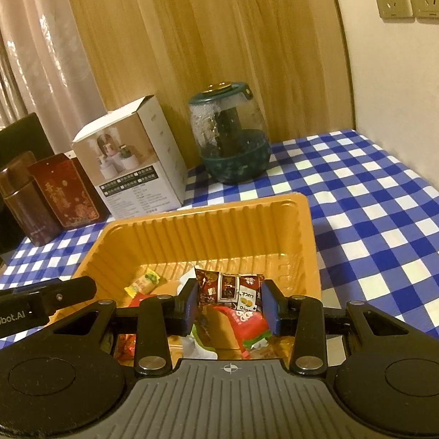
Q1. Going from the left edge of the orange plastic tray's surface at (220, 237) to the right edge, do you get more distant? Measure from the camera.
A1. No.

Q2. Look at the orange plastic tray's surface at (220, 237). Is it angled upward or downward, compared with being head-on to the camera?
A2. Down.

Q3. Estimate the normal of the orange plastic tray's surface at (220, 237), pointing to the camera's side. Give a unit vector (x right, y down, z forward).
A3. x=-0.24, y=0.41, z=-0.88

